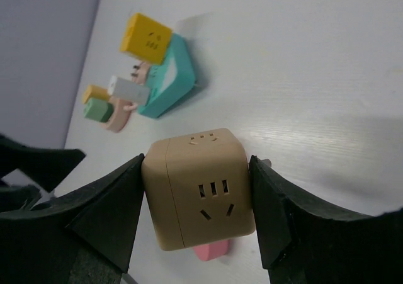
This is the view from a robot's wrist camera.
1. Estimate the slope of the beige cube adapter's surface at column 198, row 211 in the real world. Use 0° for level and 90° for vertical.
52 deg
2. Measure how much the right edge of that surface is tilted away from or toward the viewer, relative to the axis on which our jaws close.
away by 5 deg
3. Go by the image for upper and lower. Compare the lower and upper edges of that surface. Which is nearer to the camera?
upper
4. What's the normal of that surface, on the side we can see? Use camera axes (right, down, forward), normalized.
[0.05, 0.21, -0.98]
